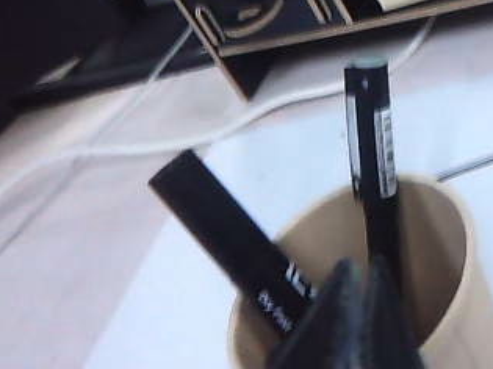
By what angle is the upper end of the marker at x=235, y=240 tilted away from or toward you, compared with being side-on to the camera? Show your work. Ends: upper x=169, y=163; lower x=302, y=319
Axis, lower to upper (right, down, forward): (-0.65, -0.76, -0.06)
Result: Toward by 6 degrees
